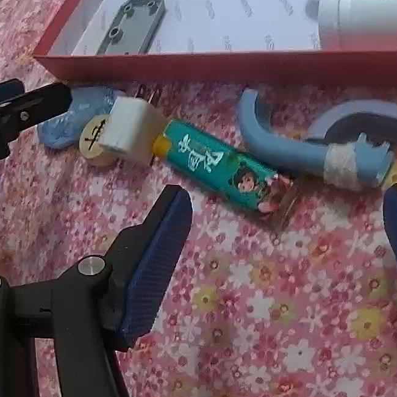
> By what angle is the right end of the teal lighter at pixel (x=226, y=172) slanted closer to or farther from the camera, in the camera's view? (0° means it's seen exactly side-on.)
Closer to the camera by 34 deg.
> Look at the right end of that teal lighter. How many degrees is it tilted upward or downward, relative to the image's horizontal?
Downward by 31 deg.
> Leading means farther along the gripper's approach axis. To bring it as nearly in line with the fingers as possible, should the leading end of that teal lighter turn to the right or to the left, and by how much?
Turn it to the right by 56 deg.
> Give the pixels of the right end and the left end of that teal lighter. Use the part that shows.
(x=292, y=210) and (x=161, y=131)
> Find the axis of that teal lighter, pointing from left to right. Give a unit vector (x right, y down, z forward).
(0.68, 0.47, -0.56)
